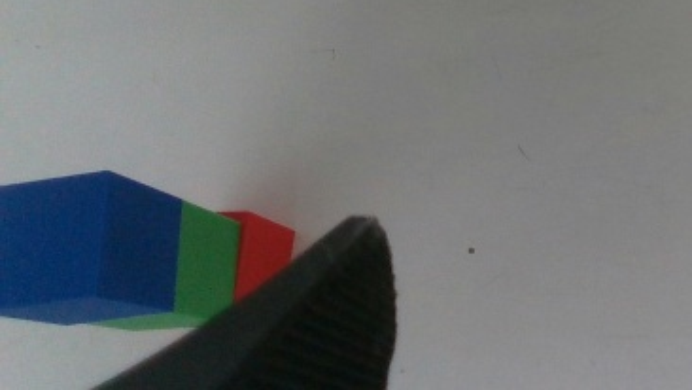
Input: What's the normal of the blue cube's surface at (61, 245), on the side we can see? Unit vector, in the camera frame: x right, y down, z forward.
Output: x=-0.39, y=-0.20, z=-0.90
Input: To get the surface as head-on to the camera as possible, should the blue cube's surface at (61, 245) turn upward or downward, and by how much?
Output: Turn it 12 degrees downward
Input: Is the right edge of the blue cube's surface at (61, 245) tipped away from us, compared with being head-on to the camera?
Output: No
